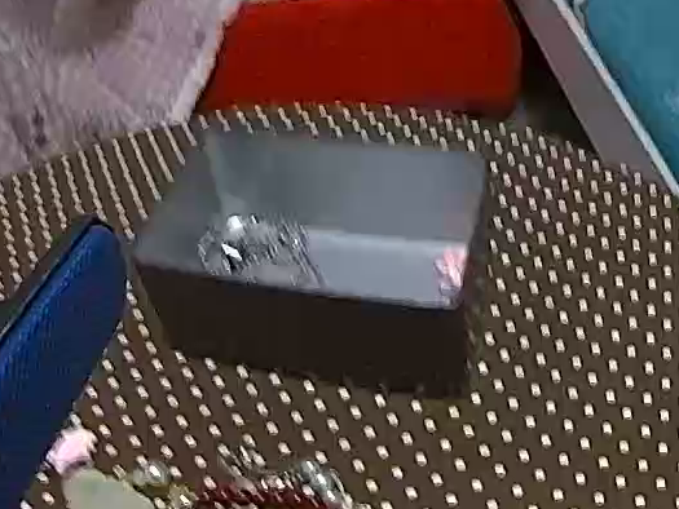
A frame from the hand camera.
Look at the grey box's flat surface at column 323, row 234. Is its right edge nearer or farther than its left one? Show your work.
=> Normal (right, down, forward): x=-0.12, y=-0.69, z=-0.72
Result: Nearer
